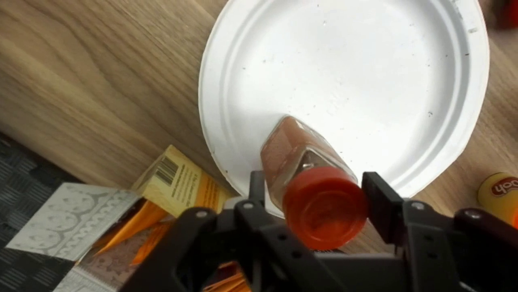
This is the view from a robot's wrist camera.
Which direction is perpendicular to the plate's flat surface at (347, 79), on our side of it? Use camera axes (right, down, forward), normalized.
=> x=0.07, y=0.35, z=-0.93
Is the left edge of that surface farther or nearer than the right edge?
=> nearer
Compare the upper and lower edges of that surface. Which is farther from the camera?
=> the lower edge
